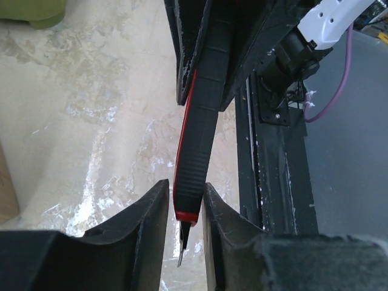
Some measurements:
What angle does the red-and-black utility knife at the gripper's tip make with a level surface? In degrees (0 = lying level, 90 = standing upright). 24°
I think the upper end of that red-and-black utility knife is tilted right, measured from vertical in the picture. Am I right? yep
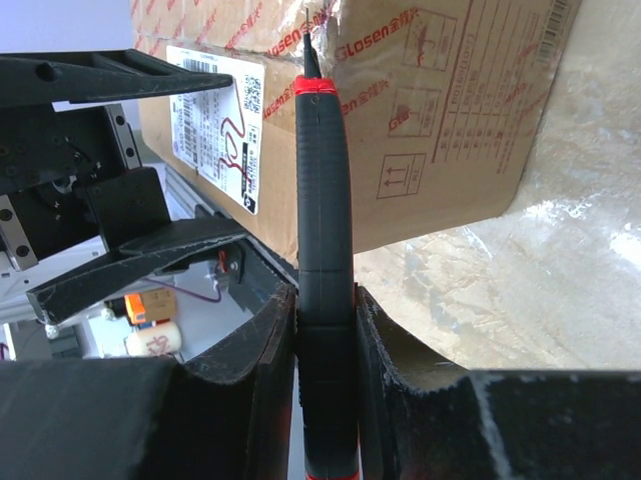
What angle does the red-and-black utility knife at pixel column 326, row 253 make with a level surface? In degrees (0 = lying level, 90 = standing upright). 12°
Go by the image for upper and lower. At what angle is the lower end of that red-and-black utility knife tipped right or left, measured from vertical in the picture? right by 1°
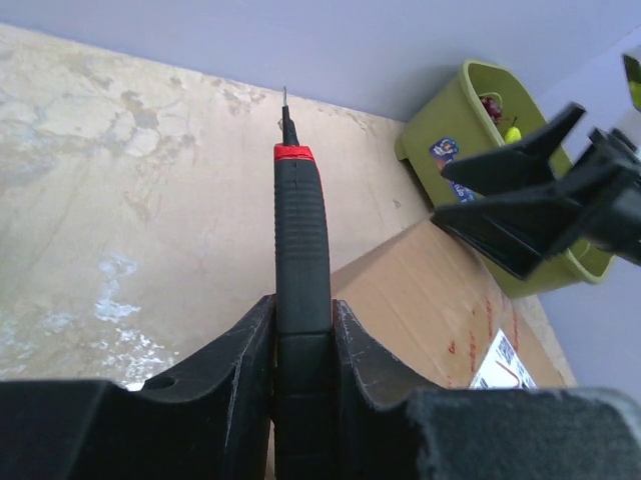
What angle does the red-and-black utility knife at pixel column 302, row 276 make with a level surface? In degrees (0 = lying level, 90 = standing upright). 6°
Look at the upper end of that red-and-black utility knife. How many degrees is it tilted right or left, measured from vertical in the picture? left by 2°
